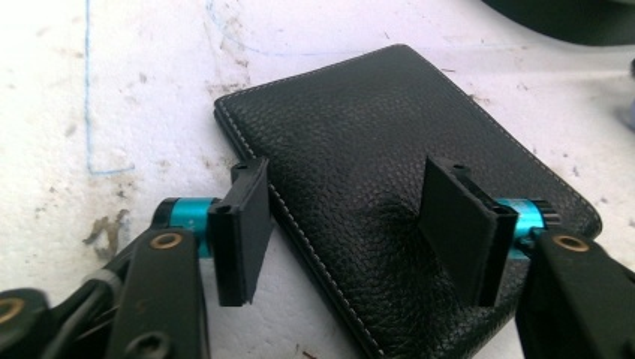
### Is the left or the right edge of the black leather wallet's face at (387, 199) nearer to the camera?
the left edge

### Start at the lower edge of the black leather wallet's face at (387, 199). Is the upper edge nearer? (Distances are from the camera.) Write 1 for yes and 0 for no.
0

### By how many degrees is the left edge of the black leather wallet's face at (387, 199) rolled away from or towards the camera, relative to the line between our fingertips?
towards the camera by 10 deg

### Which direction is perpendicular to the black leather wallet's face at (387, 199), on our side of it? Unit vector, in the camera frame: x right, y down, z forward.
x=0.17, y=-0.50, z=-0.85

